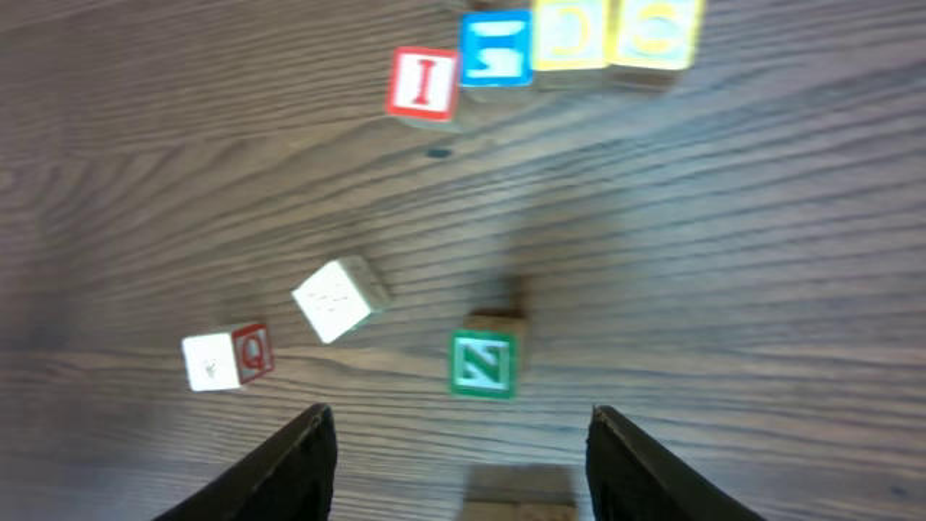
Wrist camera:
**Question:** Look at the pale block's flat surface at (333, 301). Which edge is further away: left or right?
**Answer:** left

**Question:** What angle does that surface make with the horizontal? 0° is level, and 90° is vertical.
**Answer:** 0 deg

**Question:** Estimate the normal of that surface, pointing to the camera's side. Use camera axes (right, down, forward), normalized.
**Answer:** (-0.24, 0.08, -0.97)

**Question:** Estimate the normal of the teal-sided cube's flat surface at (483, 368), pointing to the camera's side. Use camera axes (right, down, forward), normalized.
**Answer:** (-0.25, 0.09, -0.96)

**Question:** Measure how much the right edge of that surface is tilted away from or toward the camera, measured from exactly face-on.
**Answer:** 13 deg toward

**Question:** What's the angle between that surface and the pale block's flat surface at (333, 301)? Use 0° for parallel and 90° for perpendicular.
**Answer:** 1 deg

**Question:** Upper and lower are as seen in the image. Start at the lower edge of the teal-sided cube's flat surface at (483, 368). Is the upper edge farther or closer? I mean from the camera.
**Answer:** closer

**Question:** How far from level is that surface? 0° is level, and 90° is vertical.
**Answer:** 0 deg

